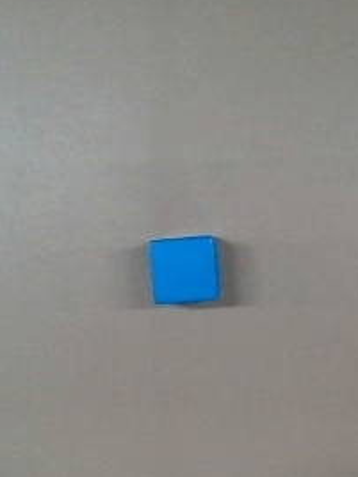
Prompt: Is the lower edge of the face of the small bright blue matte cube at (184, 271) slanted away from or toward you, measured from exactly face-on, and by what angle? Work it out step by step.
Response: Normal (right, down, forward): [-0.10, 0.00, -1.00]
Result: away by 3 degrees

